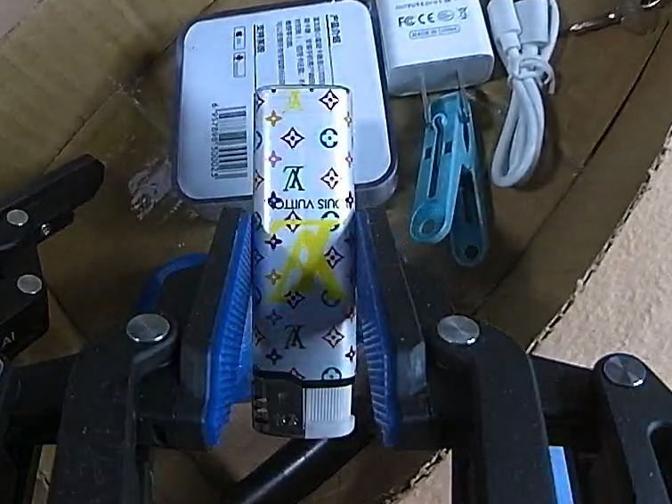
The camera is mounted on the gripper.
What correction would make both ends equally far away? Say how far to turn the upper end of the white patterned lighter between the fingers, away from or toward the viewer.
turn it away from the viewer by 5°

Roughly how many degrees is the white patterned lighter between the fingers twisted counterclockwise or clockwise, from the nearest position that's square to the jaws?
clockwise by 1°

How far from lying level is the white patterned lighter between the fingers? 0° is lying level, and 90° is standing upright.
10°

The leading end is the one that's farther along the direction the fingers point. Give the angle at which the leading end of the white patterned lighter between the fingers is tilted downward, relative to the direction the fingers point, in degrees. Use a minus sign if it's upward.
-61

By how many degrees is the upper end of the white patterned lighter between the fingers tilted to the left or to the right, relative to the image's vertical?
to the right by 1°

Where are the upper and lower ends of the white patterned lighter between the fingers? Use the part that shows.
(305, 85) and (300, 438)

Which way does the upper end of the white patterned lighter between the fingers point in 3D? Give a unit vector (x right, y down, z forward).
[0.01, -1.00, -0.06]

